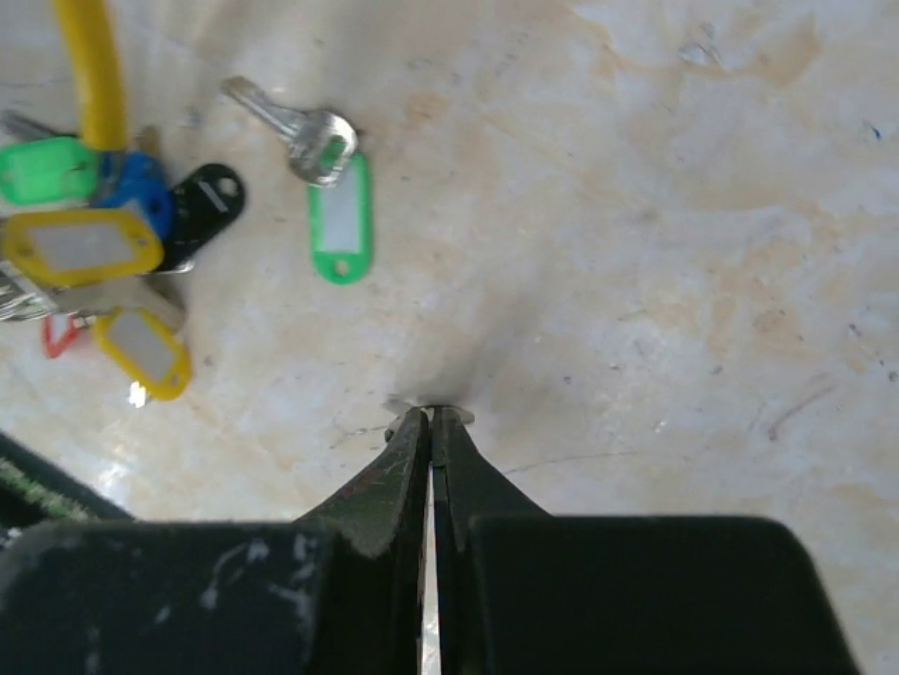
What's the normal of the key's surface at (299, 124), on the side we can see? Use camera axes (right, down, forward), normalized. [-0.20, 0.12, -0.97]
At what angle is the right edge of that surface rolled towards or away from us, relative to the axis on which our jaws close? towards by 12 degrees
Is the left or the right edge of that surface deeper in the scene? left
